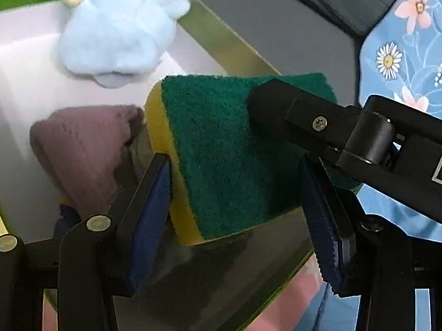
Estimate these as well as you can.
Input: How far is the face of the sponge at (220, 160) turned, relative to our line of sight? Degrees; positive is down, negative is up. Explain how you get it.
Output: Normal (right, down, forward): [0.38, -0.13, -0.91]
Result: -9
